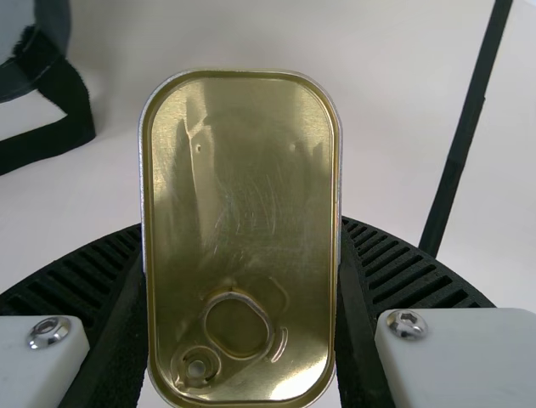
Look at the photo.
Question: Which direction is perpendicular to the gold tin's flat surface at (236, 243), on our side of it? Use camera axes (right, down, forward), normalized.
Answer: [0.04, 0.04, -1.00]

